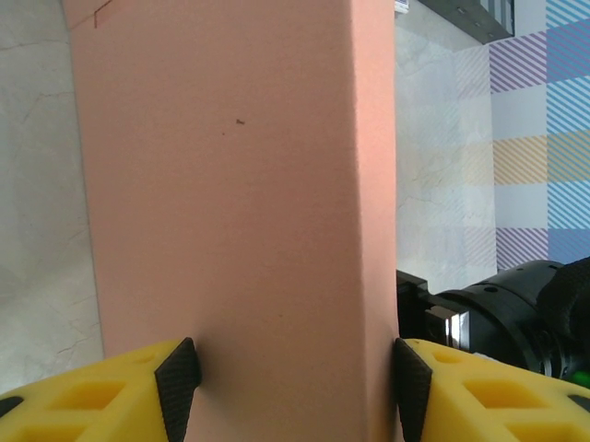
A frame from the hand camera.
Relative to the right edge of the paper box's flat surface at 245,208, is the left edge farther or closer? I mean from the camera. farther
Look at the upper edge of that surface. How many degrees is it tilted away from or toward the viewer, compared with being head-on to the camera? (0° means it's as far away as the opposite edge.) toward by 6 degrees
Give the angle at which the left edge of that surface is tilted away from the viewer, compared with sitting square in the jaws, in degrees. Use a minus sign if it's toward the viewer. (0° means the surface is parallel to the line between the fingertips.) 33
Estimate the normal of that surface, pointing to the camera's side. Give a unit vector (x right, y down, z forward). (-0.53, 0.11, -0.84)
